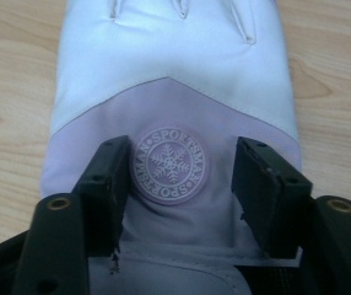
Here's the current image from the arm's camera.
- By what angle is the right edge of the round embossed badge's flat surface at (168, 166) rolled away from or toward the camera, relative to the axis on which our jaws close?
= 6 degrees toward the camera
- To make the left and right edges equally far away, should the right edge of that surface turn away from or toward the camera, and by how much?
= Turn it 2 degrees away from the camera
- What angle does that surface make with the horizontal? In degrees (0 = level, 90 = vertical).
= 15 degrees
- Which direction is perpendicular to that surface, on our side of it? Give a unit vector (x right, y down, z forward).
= [-0.02, -0.14, -0.99]
